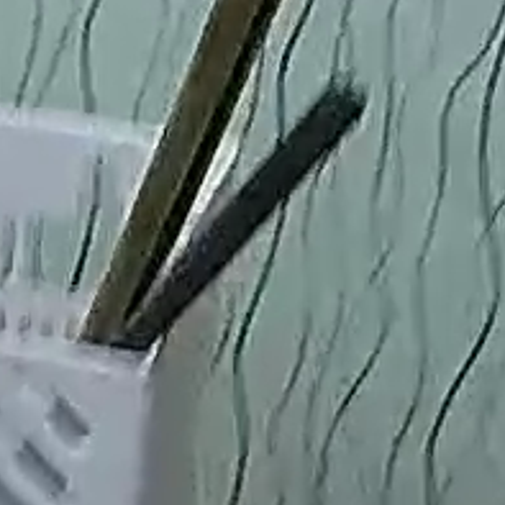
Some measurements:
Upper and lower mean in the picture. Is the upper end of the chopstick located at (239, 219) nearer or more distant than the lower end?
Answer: Nearer
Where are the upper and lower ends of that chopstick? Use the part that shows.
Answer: (357, 87) and (121, 353)
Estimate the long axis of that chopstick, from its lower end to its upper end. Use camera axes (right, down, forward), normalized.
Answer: x=0.47, y=-0.51, z=-0.71
